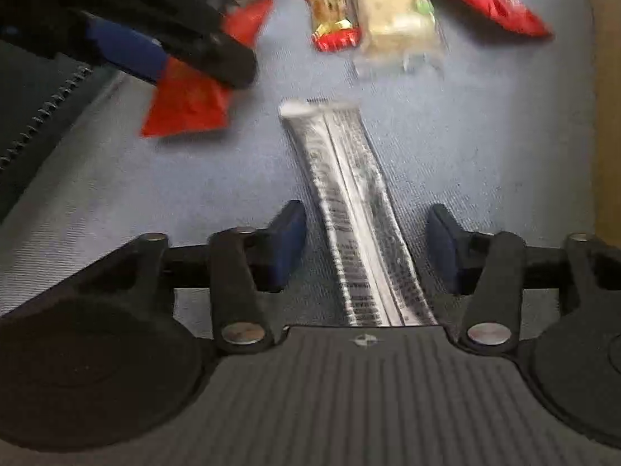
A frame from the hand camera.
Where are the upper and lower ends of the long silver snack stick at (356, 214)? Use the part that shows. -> (316, 89) and (398, 338)
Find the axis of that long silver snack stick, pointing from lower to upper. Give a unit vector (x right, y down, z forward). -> (-0.17, -0.78, 0.60)
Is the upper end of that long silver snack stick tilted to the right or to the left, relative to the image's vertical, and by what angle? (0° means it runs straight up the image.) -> left by 18 degrees
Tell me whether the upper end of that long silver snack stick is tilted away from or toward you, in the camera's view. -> away
